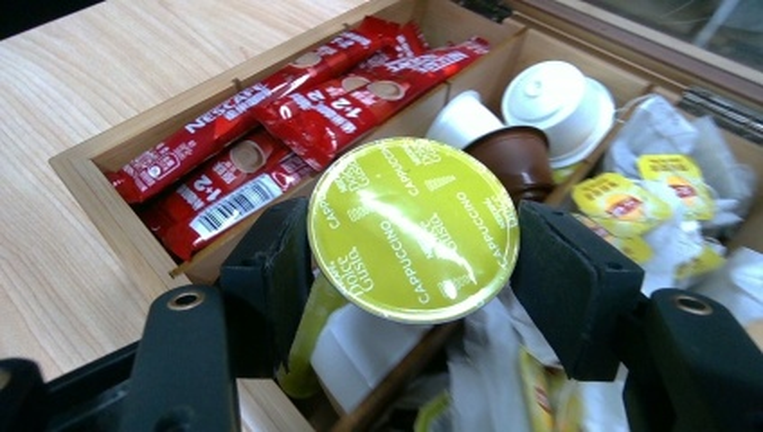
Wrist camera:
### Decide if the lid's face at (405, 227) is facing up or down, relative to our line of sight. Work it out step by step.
Normal (right, down, forward): x=0.06, y=-0.50, z=-0.87
Result: Up.

